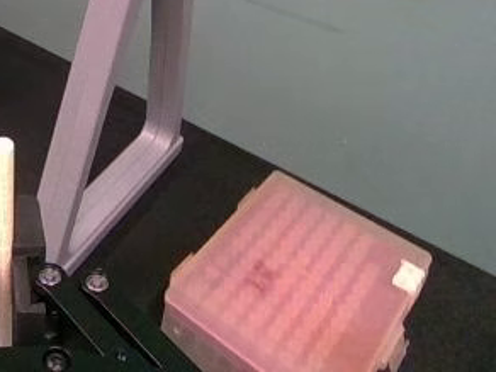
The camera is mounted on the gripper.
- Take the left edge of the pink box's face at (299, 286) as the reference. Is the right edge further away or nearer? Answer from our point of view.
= Further away
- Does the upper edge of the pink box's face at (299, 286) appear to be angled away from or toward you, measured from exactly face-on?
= Away
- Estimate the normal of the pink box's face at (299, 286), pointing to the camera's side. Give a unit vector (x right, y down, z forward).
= [0.26, -0.71, -0.66]
